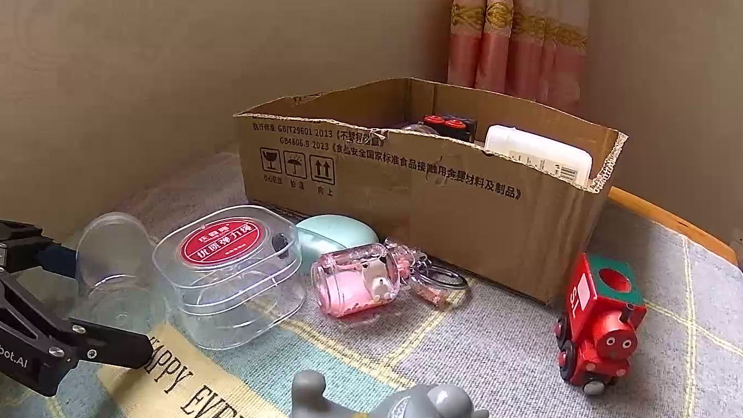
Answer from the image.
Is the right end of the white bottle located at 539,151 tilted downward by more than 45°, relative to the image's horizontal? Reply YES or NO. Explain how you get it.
Ends: right 590,172; left 486,133
Result: NO
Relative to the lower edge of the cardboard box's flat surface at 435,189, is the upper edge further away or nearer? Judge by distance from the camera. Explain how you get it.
Normal (right, down, forward): [-0.56, 0.37, -0.74]
Result: Nearer
